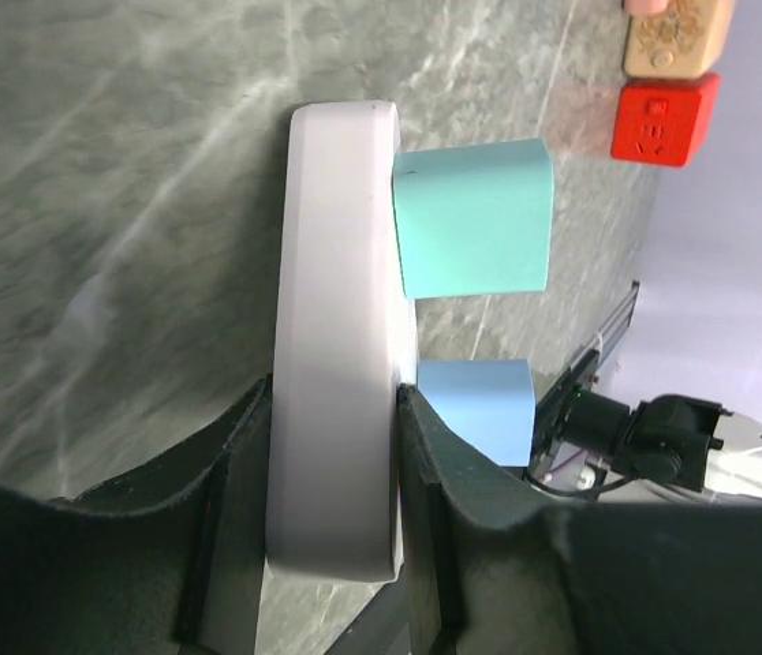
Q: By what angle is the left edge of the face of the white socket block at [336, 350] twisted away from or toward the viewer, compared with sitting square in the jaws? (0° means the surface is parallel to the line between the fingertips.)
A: 4° away
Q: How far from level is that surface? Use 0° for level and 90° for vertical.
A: 68°
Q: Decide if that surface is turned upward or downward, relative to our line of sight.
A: up
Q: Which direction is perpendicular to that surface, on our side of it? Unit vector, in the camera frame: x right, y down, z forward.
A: (-0.04, -0.27, -0.96)
